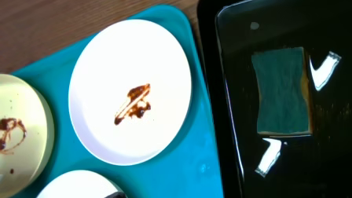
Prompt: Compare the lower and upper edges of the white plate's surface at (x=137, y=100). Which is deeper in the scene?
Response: Upper.

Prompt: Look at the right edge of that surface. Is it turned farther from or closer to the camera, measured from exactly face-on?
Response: Closer.

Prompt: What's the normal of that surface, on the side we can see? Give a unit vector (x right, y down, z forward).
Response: x=-0.52, y=-0.13, z=-0.84

